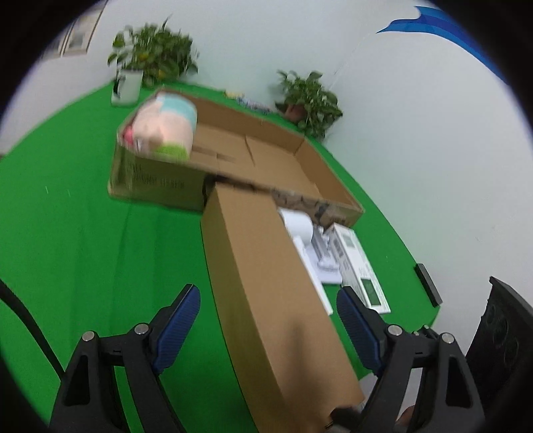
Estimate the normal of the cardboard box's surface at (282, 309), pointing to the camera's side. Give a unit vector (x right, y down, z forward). [0.43, -0.70, -0.57]
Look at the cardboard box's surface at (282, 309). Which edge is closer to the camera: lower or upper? Lower.
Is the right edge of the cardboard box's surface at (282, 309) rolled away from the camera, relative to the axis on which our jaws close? Yes.
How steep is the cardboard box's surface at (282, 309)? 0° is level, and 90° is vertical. 2°.
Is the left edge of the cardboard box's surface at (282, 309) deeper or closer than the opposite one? Closer.
